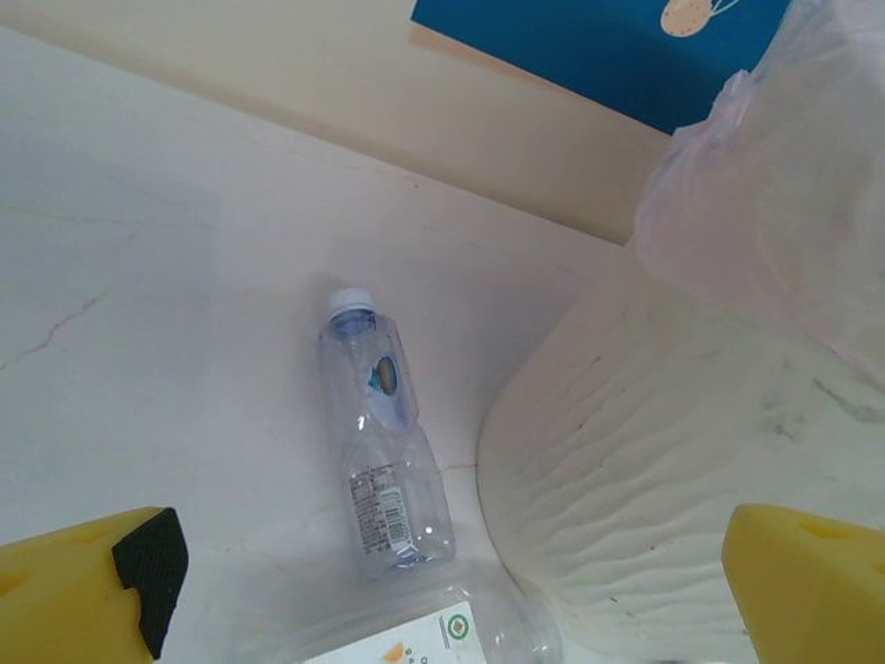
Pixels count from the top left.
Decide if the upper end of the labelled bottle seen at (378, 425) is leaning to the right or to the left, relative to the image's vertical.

Left.

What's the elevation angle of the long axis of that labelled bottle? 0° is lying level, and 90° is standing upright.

6 degrees.

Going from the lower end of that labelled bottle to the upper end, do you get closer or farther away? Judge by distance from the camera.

Farther away.

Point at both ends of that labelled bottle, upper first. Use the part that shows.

(348, 289) and (410, 571)

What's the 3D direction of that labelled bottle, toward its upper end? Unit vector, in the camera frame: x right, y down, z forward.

(-0.26, -0.79, 0.55)

